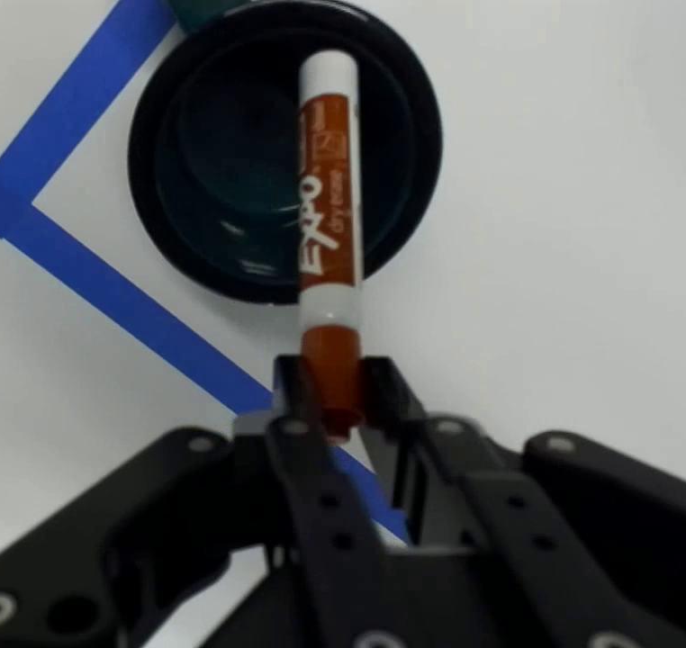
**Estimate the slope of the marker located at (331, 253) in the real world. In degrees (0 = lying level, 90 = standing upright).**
41 deg

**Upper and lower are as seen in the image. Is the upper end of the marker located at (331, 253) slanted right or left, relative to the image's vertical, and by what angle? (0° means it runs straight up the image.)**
1 deg left

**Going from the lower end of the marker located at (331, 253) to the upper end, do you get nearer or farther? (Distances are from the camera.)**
Farther

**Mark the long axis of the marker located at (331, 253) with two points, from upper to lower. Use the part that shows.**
(326, 50) and (335, 443)

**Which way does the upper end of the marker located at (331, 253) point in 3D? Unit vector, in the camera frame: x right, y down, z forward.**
[-0.03, -0.96, 0.27]

